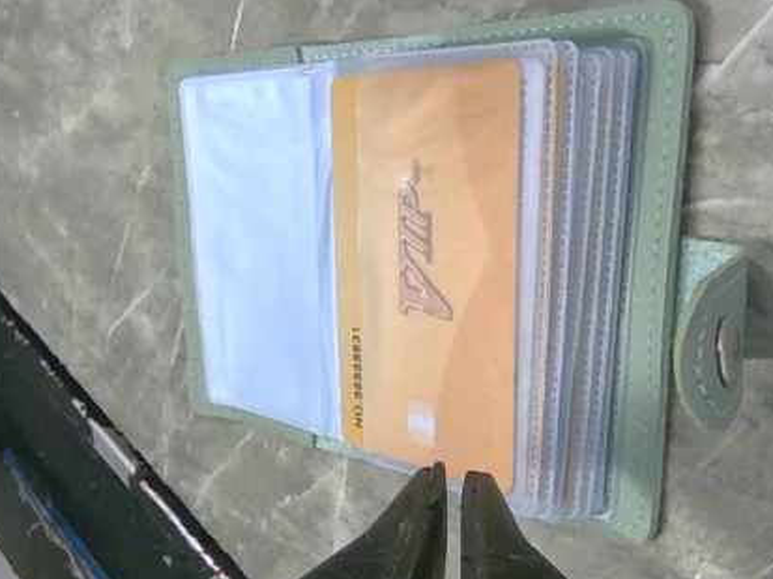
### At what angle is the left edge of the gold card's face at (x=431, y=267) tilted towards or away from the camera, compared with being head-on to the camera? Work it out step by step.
Normal (right, down, forward): (-0.72, 0.11, -0.68)
Result: 44° away from the camera

